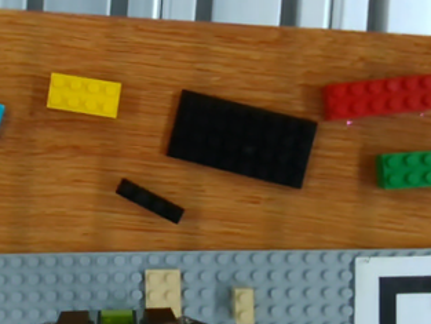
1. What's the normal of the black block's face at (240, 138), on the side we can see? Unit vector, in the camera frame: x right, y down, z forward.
[0.10, 0.01, -0.99]
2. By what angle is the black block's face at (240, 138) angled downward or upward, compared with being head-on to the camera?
2° up
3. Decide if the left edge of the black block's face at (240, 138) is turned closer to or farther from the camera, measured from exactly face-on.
closer
